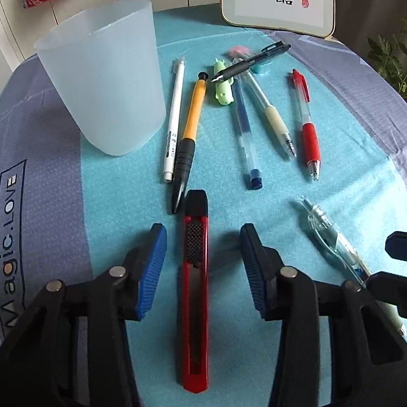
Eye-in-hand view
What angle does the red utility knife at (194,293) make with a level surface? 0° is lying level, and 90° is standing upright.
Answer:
4°
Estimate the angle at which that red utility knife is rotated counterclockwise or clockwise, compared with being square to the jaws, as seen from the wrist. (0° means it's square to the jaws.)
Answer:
clockwise by 1°
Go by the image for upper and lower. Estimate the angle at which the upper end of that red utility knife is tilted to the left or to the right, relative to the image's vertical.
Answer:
to the right by 1°
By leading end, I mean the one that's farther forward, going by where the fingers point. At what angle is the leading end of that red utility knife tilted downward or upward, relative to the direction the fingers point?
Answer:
upward by 48°
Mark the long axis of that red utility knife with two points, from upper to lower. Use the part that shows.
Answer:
(196,190) and (194,392)
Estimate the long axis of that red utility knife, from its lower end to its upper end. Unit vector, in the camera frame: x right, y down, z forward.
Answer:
(0.01, -0.95, 0.33)
